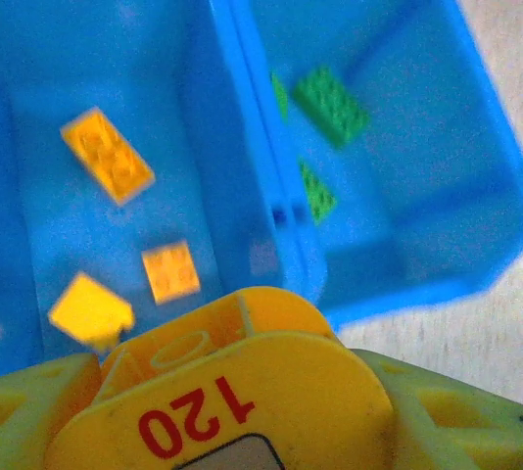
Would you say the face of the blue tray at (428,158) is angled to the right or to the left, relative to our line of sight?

To the left

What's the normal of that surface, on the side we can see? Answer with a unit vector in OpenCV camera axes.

[-0.92, 0.12, -0.38]

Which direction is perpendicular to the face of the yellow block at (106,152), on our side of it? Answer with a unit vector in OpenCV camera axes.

[0.36, -0.18, -0.91]

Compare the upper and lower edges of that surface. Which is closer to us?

The lower edge

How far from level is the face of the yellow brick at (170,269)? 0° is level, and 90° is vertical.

2°

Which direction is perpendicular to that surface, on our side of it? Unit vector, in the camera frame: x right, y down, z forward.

[0.30, -0.21, -0.93]

